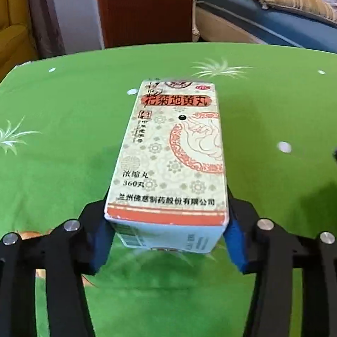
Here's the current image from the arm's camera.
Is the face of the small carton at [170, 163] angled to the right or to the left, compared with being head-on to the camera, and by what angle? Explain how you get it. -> Normal (right, down, forward): (-0.04, -0.55, -0.84)
Result: 2° to the left.
